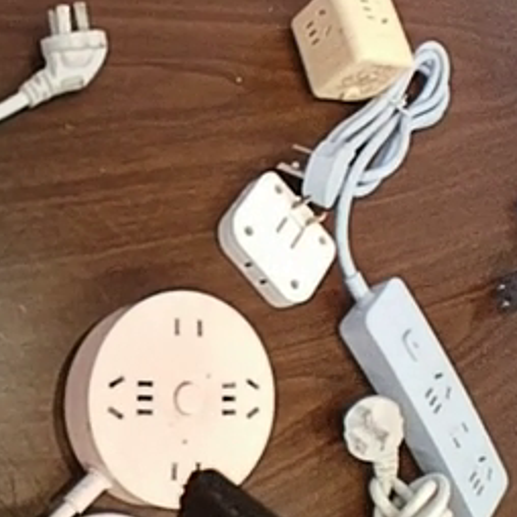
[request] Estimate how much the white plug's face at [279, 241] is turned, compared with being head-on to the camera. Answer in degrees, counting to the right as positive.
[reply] 40
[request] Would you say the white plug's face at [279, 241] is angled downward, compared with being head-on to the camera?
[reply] No
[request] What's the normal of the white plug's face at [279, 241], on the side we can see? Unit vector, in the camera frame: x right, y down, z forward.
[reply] x=0.60, y=-0.26, z=-0.76
